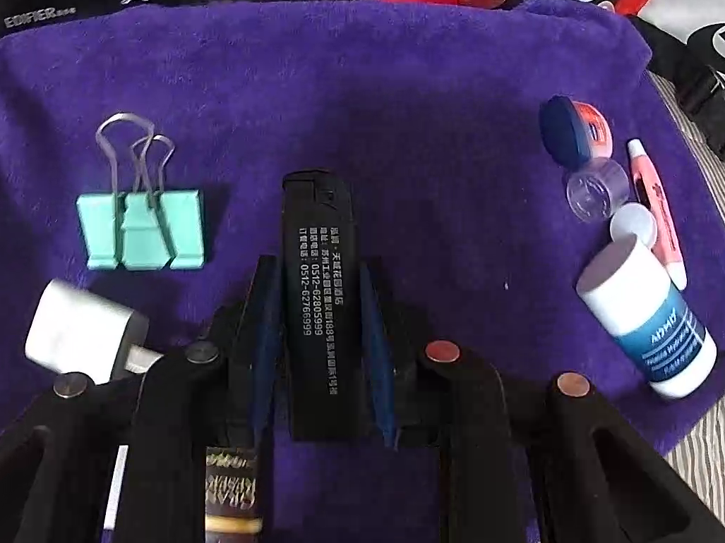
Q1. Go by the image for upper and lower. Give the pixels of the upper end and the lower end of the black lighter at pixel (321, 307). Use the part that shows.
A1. (309, 170) and (334, 443)

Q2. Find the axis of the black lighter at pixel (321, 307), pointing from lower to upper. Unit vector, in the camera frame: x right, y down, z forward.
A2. [-0.12, -0.98, 0.17]

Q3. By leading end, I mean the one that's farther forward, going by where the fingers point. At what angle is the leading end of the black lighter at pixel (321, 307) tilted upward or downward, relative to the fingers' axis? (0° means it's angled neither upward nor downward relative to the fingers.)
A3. up by 49°

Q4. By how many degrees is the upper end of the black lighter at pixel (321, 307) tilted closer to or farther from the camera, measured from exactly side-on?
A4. farther by 6°

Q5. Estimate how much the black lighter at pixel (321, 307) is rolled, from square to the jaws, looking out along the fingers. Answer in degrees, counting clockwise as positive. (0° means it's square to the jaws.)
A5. -7

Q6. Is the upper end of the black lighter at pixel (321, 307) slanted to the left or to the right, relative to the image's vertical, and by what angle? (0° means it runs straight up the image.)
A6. left by 5°

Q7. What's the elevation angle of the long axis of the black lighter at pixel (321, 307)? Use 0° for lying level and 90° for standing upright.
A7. 4°

